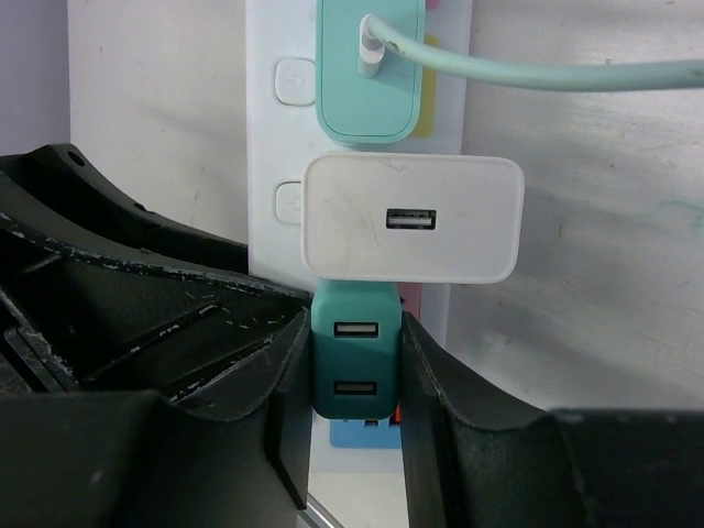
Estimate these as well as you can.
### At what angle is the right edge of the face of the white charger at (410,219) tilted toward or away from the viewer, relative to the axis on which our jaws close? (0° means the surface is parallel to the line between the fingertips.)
3 degrees toward

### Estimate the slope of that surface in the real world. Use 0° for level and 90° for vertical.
36 degrees

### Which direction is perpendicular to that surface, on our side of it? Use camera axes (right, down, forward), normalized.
(-0.08, 0.21, -0.97)

